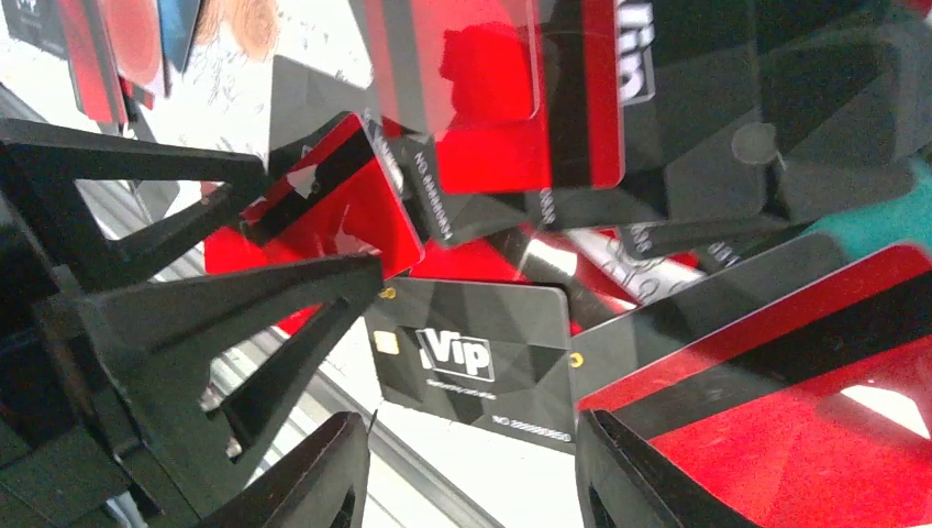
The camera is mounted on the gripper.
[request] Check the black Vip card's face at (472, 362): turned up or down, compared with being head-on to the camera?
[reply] down
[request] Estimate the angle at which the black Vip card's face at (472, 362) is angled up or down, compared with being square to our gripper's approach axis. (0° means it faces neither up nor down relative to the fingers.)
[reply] up by 5°
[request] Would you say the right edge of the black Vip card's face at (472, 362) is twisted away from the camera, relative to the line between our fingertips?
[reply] nope
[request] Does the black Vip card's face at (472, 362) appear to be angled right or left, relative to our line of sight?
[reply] left
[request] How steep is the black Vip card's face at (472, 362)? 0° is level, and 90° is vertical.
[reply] 0°
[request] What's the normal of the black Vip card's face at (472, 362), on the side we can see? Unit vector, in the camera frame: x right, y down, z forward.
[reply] x=-0.56, y=0.29, z=-0.77
